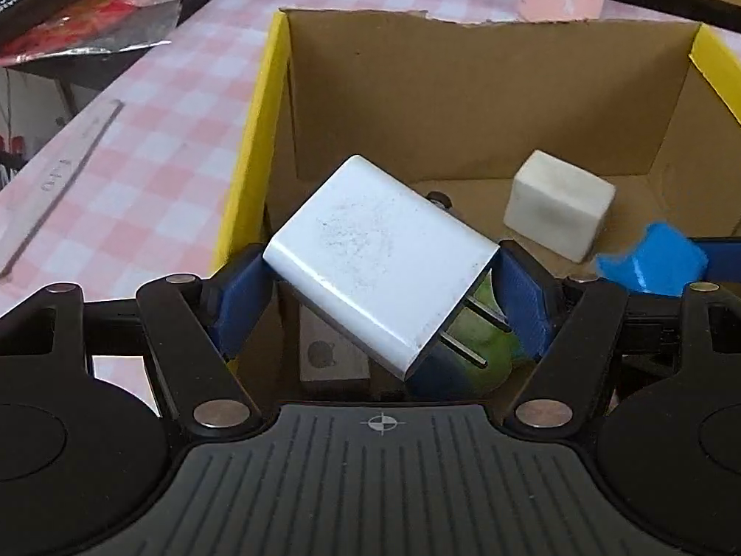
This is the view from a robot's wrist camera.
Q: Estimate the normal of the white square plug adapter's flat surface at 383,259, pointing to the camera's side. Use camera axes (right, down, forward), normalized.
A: x=-0.02, y=-0.39, z=-0.92
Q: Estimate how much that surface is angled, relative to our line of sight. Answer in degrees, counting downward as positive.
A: -25
